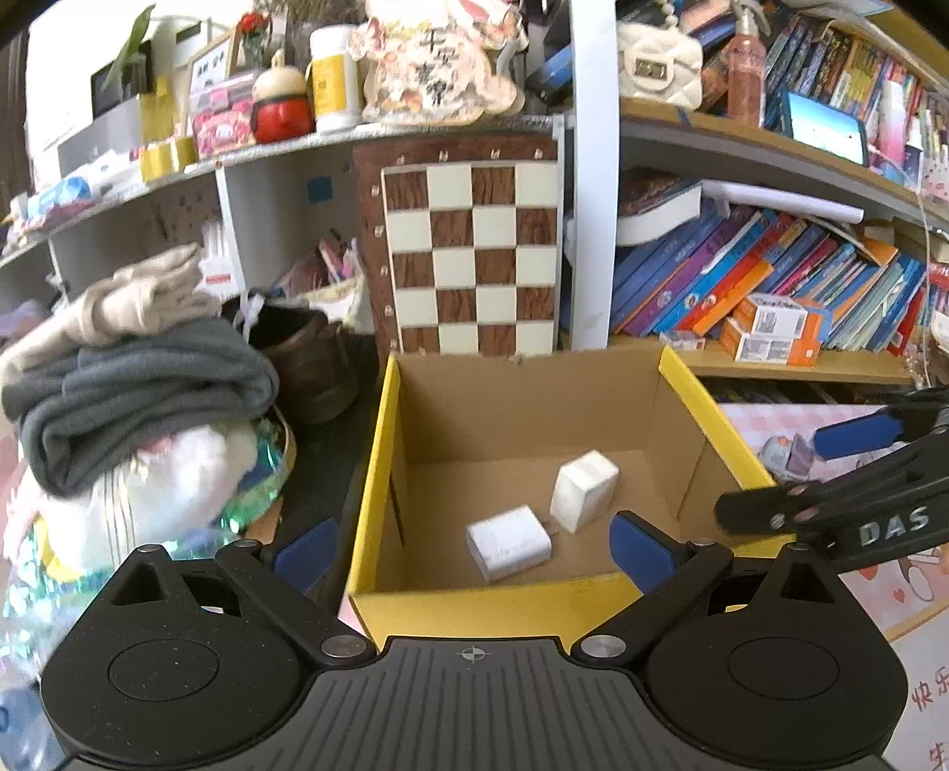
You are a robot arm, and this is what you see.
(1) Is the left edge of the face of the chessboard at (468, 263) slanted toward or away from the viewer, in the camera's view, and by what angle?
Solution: away by 2 degrees
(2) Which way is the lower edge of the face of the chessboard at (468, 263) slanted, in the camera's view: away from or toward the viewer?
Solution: away
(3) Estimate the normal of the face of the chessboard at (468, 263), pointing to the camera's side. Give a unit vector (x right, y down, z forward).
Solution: x=-0.01, y=0.53, z=-0.85
